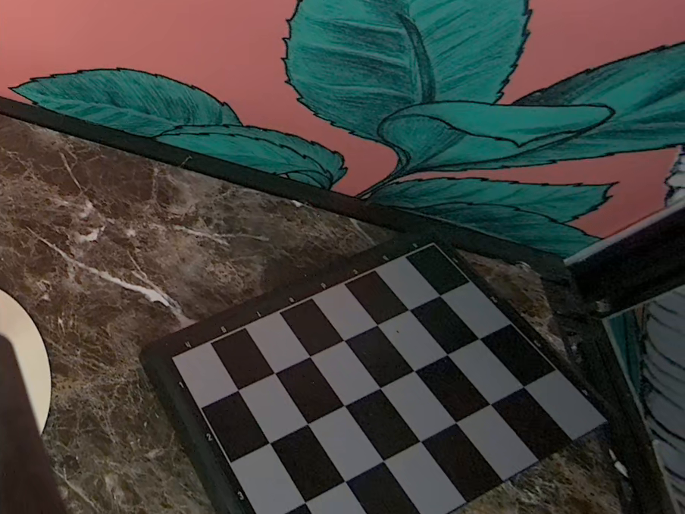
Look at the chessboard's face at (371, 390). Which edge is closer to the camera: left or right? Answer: left
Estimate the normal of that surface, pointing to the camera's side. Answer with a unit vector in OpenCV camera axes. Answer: [0.46, -0.46, -0.76]
